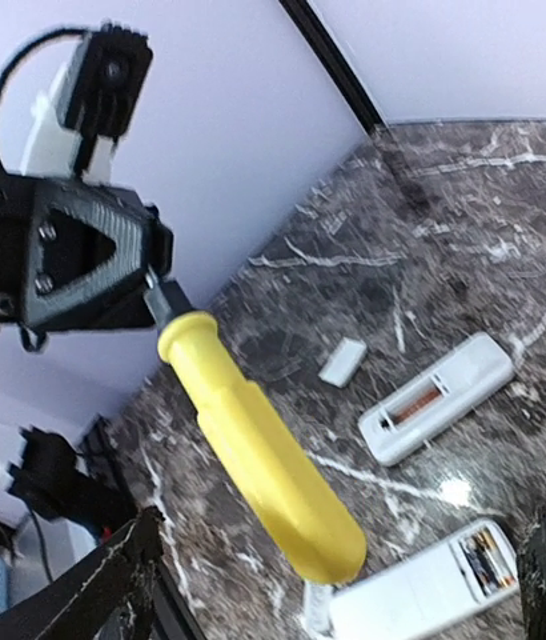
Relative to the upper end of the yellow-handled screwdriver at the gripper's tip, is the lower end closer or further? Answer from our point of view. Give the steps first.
Ends: lower <349, 580>; upper <154, 272>
Axis, upper to lower (right, down, forward): [0.51, 0.72, -0.47]
Result: Closer.

